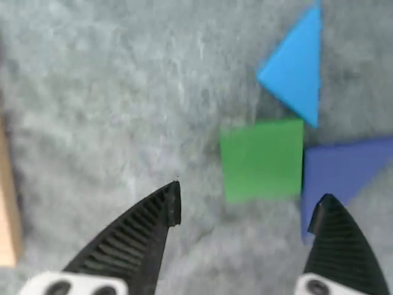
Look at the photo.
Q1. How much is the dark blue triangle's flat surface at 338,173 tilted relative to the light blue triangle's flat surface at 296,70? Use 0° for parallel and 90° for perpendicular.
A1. 1°

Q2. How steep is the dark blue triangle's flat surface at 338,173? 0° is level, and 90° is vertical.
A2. 1°

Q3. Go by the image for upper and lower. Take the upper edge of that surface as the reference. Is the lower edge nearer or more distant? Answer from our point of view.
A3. more distant

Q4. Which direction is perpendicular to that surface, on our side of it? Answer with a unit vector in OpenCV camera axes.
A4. (0.02, 0.37, -0.93)

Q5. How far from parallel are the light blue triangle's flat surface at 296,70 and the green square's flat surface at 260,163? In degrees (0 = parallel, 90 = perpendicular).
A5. 2°

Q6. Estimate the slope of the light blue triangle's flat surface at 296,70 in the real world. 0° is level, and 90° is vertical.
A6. 1°

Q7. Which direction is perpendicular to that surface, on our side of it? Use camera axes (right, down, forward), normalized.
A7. (0.01, 0.36, -0.93)

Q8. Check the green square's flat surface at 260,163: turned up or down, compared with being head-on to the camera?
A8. down

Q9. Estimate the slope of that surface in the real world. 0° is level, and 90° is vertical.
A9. 2°

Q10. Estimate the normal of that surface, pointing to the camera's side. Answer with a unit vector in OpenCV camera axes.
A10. (-0.01, 0.38, -0.93)

